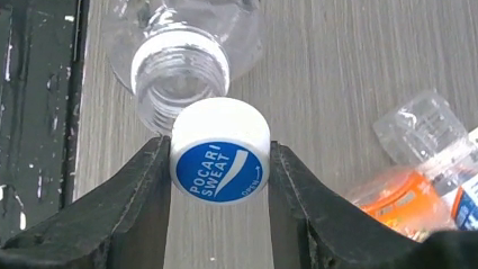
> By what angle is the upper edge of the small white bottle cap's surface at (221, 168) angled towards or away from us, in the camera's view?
Towards us by 39°.
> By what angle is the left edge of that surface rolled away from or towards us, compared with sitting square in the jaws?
Towards us by 2°.
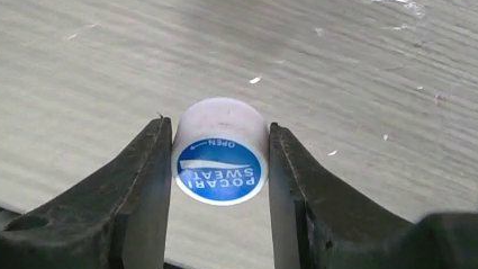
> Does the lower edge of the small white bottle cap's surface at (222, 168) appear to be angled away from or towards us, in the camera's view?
Away from us.
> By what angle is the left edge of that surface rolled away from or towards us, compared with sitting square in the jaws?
Away from us by 4°.
